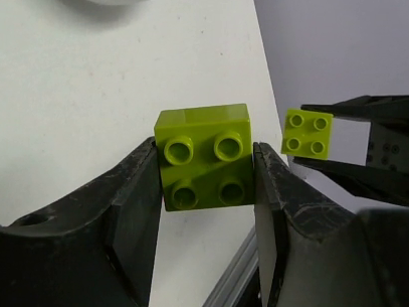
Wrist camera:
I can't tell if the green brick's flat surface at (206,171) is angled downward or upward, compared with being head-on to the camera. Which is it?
Downward.
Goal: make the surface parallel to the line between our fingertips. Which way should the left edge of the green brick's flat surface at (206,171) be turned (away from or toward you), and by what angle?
Turn it 2 degrees away from me.
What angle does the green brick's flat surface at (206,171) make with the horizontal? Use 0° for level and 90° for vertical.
62 degrees.
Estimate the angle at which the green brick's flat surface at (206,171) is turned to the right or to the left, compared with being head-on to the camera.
1 degree to the left.
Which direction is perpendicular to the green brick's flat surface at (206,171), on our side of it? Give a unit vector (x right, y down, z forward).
[-0.02, 0.33, -0.94]
